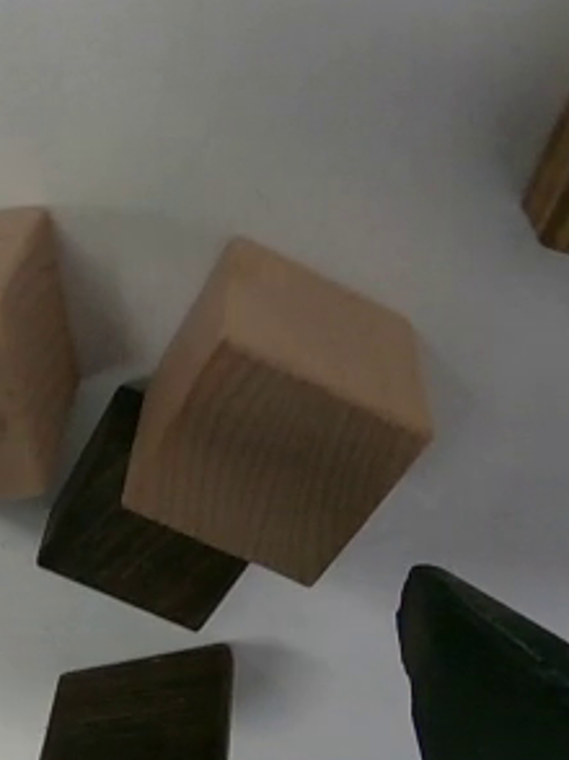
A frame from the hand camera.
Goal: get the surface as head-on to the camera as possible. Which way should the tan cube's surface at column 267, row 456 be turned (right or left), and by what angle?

Turn it right by 1 deg.

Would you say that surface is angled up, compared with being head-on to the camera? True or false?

False.

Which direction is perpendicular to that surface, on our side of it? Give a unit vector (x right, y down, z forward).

x=0.00, y=0.49, z=-0.87

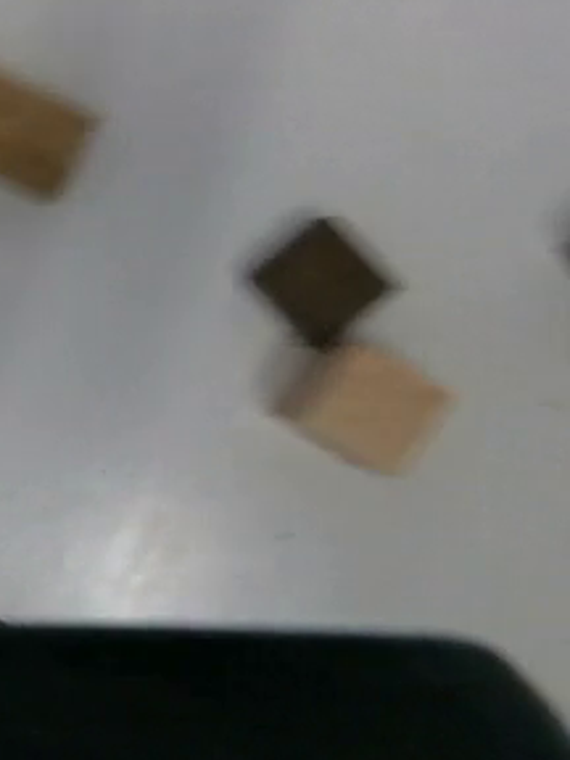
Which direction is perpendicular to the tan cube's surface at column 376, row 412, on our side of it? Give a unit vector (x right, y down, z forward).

x=0.29, y=0.06, z=-0.96

